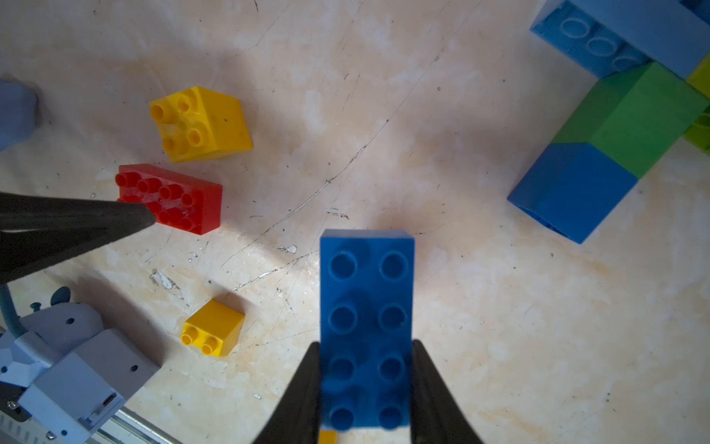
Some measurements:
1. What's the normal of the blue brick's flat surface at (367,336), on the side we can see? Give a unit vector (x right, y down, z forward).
x=0.02, y=0.06, z=-1.00
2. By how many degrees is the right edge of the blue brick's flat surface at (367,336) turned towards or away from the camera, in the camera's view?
4 deg away
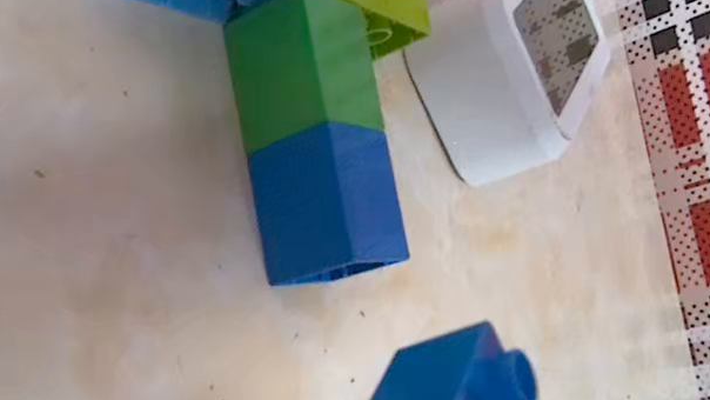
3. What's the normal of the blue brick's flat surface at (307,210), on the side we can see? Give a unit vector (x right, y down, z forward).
x=-0.55, y=-0.03, z=-0.83
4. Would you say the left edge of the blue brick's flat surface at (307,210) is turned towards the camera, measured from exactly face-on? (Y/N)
N
